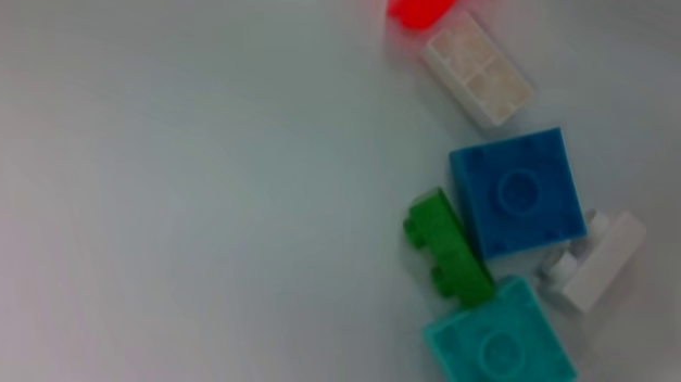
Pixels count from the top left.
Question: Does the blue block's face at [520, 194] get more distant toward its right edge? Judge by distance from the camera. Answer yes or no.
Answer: yes

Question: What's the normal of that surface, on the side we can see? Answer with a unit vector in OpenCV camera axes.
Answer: [0.18, -0.05, -0.98]

